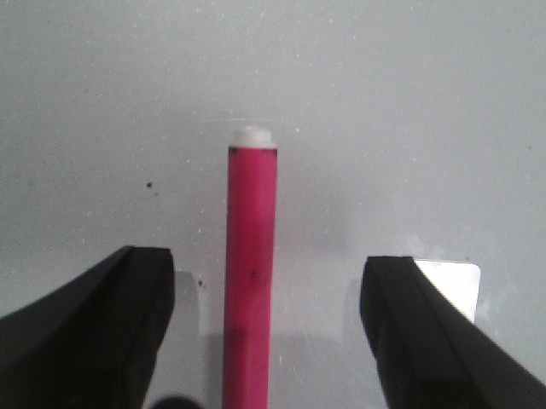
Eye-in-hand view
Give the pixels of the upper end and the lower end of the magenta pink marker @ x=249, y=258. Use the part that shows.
x=253, y=126 and x=243, y=408
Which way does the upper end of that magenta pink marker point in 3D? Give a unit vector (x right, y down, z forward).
(0.04, -0.99, -0.15)
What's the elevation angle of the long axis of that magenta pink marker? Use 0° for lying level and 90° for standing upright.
0°
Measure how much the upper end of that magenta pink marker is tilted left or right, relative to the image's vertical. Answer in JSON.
{"direction": "right", "degrees": 2}
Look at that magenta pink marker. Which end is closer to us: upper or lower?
the upper end
